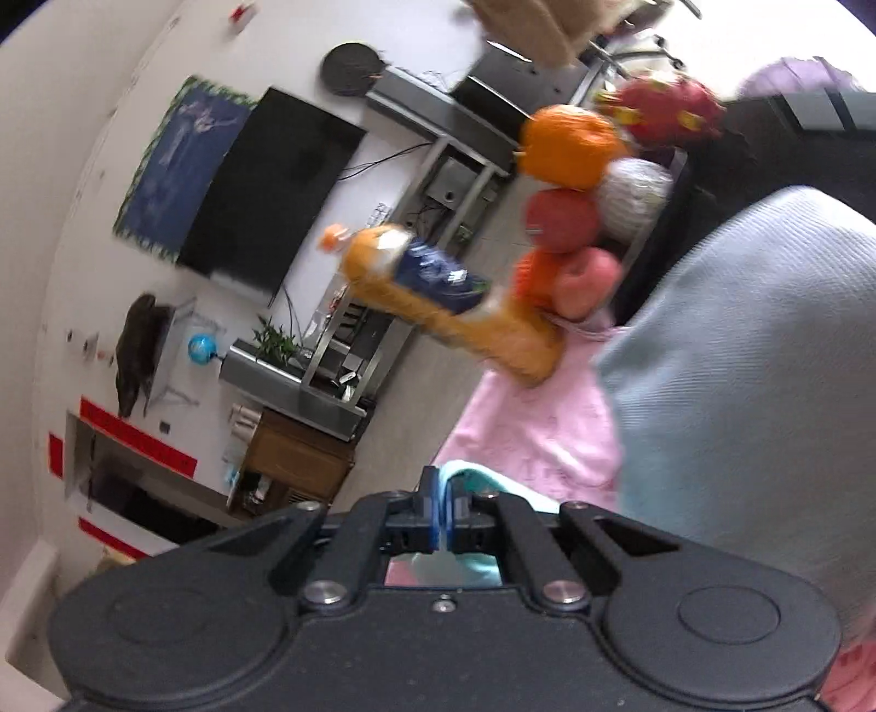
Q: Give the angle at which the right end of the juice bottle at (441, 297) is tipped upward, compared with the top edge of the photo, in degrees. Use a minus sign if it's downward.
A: -27
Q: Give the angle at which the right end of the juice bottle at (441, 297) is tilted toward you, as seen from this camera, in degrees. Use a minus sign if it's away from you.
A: -13
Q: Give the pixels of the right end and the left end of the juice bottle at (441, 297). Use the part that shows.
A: (559, 359) and (321, 240)
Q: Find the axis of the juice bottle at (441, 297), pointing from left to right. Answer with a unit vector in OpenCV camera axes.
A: x=0.88, y=0.41, z=0.25
